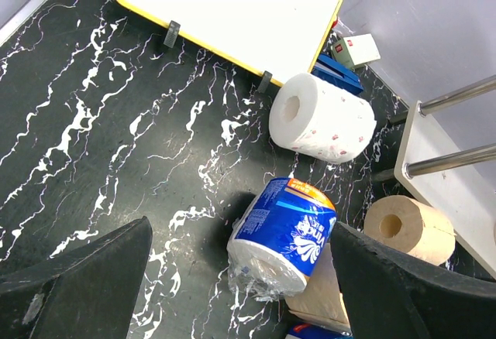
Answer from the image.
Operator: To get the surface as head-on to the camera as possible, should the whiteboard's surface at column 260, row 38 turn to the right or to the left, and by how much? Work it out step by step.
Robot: Normal (right, down, forward): (0.42, 0.28, -0.86)
Result: turn it 27 deg left
